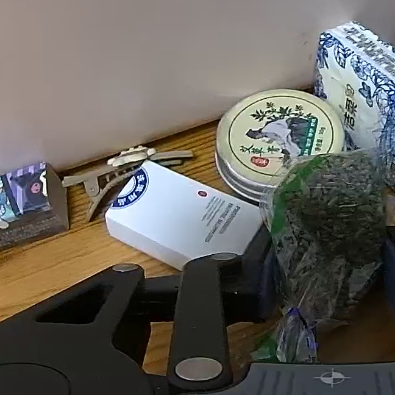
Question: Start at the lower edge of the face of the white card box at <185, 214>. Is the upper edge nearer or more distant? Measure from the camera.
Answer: more distant

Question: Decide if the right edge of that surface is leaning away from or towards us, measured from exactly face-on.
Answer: towards

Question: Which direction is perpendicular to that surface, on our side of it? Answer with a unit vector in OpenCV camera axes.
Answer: [-0.20, -0.55, -0.81]

